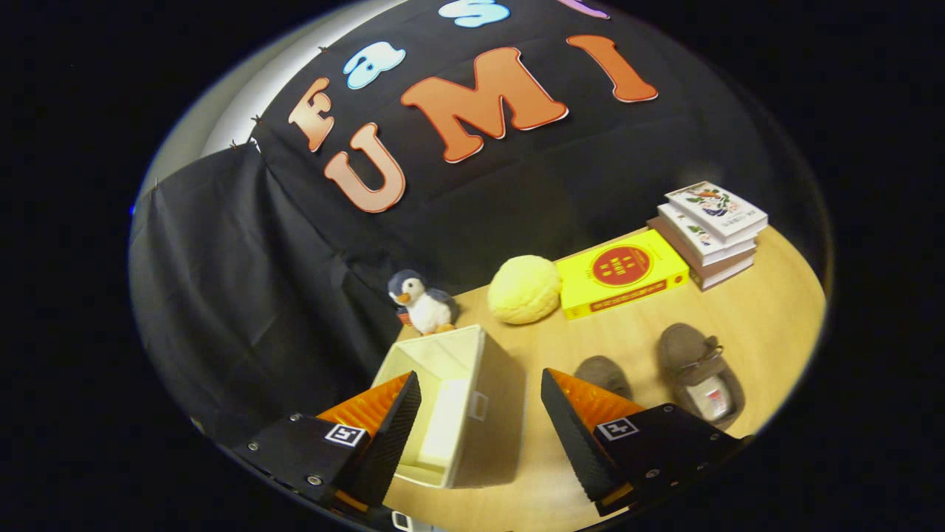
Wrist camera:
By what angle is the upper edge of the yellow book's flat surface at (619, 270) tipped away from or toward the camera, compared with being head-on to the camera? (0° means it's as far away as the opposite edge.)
Away from the camera by 49 deg
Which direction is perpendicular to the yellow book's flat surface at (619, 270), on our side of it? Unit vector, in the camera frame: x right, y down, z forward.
(-0.52, -0.75, -0.41)
